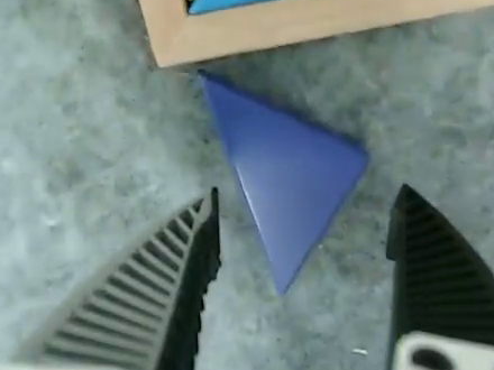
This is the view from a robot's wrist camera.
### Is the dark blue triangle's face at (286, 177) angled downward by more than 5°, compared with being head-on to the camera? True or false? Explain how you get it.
Normal (right, down, forward): (-0.04, 0.40, -0.91)
Result: True

